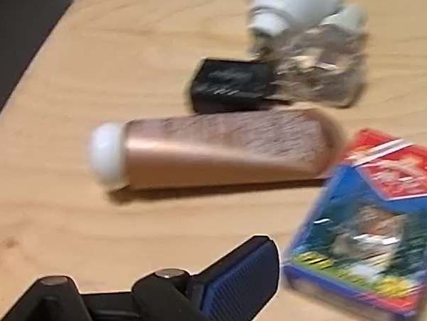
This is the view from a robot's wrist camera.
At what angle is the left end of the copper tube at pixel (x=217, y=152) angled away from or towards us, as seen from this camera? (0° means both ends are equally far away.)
2° towards
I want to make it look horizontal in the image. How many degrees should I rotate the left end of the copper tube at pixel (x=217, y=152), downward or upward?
turn it 5° up
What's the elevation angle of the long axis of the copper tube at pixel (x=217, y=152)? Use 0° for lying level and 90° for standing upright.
8°
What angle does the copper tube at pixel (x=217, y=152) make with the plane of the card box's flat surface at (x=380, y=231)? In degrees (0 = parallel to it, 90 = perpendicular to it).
8°
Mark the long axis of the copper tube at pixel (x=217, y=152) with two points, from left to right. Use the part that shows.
(x=89, y=163) and (x=347, y=140)
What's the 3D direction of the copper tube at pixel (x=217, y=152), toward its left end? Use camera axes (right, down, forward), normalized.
(-1.00, 0.09, -0.02)
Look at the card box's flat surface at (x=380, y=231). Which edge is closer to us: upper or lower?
lower
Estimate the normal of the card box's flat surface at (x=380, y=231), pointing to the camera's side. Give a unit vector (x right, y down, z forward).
(-0.19, -0.67, -0.72)
